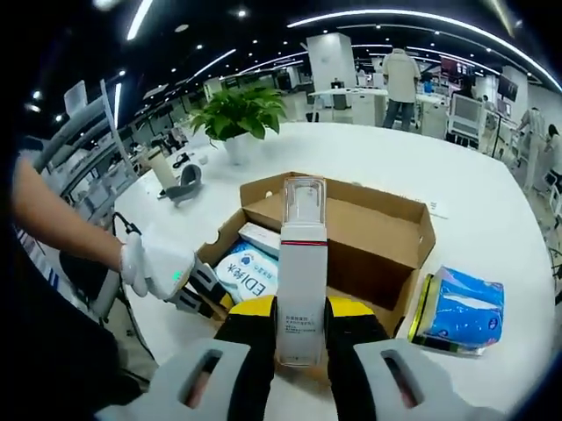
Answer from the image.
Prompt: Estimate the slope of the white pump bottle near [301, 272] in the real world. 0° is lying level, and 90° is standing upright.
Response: 33 deg

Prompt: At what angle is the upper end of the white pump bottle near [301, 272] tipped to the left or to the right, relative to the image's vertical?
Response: right by 3 deg

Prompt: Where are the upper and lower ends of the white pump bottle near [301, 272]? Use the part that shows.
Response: [305, 175] and [296, 367]

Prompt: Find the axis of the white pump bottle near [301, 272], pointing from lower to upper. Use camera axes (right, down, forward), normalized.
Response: x=0.06, y=-0.96, z=0.27

